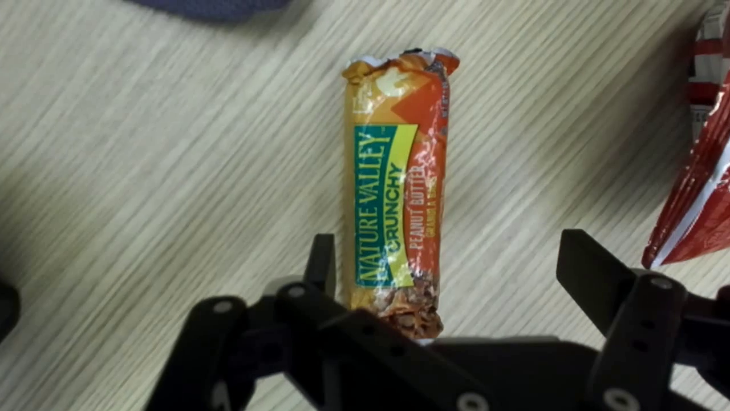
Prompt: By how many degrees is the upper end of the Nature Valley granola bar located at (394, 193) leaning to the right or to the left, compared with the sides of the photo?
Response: 0 degrees

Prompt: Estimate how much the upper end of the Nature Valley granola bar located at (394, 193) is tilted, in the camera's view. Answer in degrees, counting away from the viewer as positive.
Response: -11

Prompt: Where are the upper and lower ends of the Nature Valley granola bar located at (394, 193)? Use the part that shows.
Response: (395, 48) and (393, 337)

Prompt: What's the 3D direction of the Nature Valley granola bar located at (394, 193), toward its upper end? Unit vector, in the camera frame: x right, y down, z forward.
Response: [-0.01, -0.98, -0.19]

